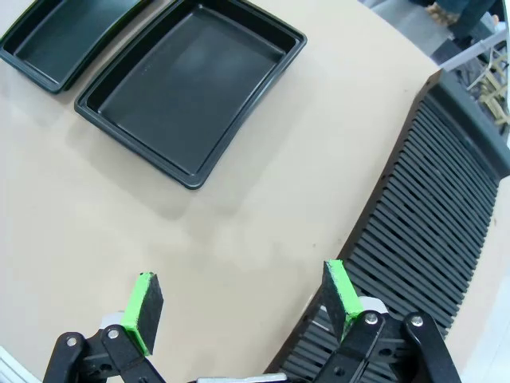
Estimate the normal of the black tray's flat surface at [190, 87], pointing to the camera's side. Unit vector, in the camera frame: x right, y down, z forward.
[0.19, -0.14, -0.97]
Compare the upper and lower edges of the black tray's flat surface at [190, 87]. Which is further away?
Upper.
